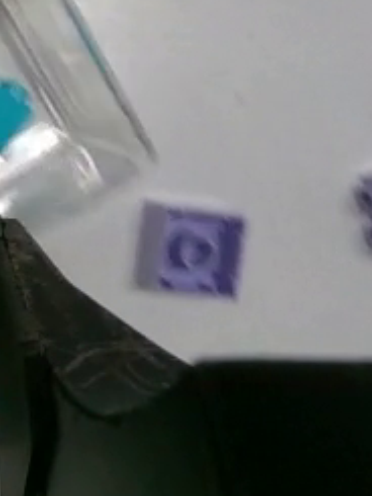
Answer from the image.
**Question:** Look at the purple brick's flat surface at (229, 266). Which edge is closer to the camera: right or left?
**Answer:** the left edge

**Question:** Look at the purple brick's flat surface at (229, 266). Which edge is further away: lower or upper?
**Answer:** the lower edge

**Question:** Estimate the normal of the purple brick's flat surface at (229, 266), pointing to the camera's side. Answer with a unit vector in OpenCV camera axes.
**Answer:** x=0.18, y=0.20, z=-0.96

